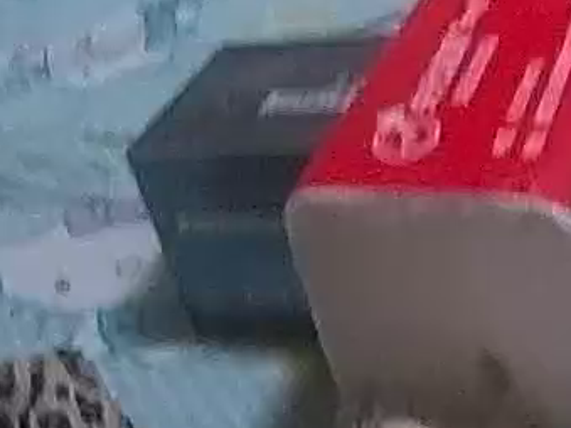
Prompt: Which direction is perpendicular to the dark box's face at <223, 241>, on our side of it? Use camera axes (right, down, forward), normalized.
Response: (-0.39, 0.53, -0.75)

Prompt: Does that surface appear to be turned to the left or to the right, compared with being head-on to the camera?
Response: left

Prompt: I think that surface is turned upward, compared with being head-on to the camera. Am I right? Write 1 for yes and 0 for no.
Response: 0

